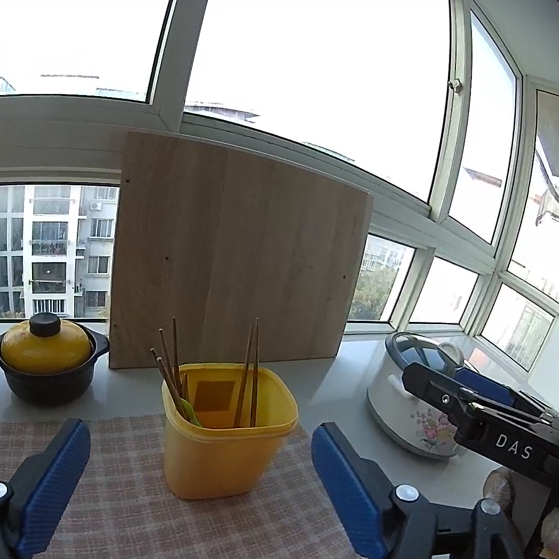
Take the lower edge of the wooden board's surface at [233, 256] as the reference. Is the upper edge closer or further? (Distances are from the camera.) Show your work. Normal (right, down, forward): (0.55, 0.26, -0.80)
Result: closer
